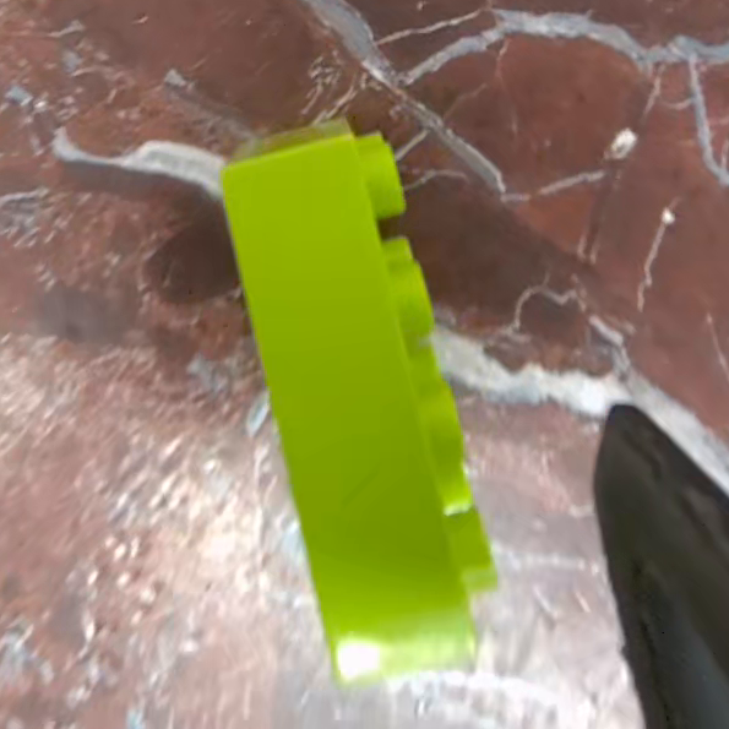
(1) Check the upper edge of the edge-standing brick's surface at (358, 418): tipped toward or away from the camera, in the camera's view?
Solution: Toward.
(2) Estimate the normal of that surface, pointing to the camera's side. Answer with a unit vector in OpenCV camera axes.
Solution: [0.04, 0.32, -0.95]
